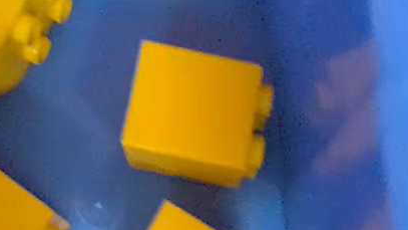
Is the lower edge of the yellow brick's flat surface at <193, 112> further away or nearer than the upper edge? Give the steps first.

Normal (right, down, forward): [0.02, -0.24, -0.97]
Result: nearer

